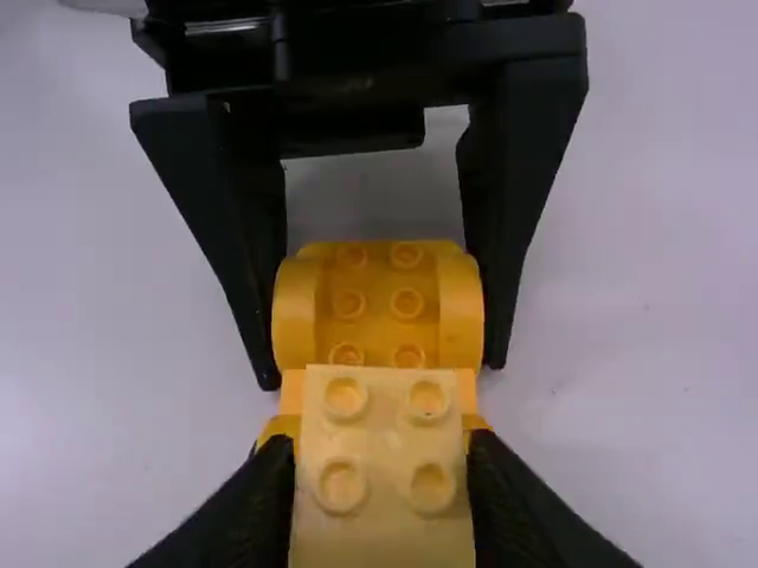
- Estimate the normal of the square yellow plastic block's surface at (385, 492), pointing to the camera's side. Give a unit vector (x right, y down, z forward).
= [0.05, -0.46, -0.89]
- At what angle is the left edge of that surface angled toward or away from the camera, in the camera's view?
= 4 degrees toward the camera.
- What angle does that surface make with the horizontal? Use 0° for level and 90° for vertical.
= 6 degrees.
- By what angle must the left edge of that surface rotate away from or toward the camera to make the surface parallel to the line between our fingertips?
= Turn it 4 degrees away from the camera.
